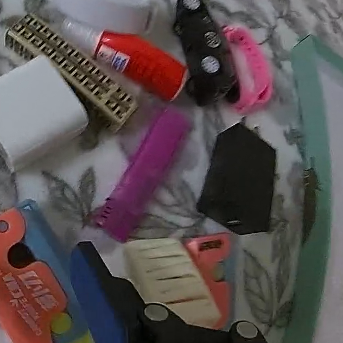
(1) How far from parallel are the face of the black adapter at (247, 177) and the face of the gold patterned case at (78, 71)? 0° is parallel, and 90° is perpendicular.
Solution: 2 degrees
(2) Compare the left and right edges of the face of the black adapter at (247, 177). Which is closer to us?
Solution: left
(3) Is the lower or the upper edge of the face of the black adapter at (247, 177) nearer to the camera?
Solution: lower
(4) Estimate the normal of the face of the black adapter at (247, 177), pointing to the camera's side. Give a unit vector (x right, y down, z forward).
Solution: [0.51, -0.26, -0.82]
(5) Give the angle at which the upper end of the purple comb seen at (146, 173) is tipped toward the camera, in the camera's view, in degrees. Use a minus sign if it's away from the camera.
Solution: -26
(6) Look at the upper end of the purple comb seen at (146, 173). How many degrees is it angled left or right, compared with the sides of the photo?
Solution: 30 degrees right
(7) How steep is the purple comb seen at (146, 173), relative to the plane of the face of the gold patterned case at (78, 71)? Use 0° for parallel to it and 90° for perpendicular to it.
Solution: 1 degree
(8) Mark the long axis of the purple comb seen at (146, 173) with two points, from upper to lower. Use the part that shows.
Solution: (180, 109) and (107, 234)
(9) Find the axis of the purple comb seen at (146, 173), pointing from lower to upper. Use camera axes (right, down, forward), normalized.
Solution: [0.44, -0.78, 0.45]
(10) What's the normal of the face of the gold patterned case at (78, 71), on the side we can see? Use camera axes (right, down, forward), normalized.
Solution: [0.50, -0.23, -0.83]
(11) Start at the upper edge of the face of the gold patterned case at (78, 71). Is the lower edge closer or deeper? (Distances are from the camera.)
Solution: closer
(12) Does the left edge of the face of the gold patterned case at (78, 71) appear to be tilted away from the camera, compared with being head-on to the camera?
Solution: no
